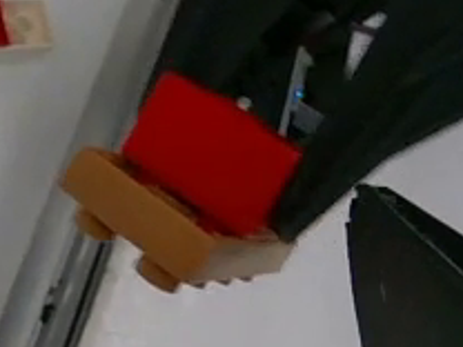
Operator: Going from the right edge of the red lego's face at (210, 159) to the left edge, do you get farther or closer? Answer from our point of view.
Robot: farther
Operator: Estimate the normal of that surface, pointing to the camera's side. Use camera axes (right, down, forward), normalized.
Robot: x=-0.24, y=-0.08, z=-0.97
